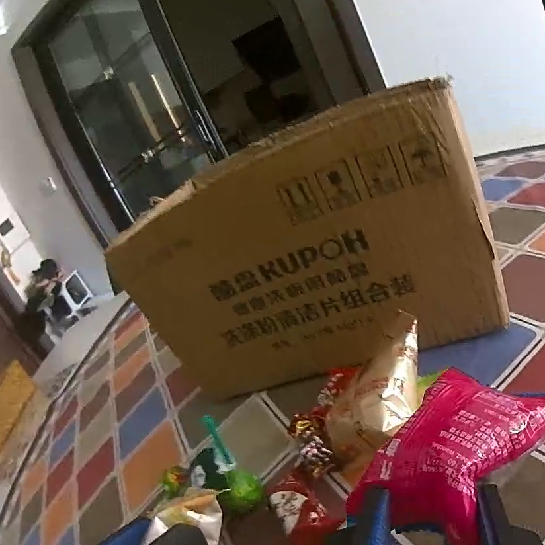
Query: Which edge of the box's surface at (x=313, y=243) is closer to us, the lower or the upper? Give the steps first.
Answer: Normal (right, down, forward): [-0.27, 0.53, -0.80]
Result: the upper edge
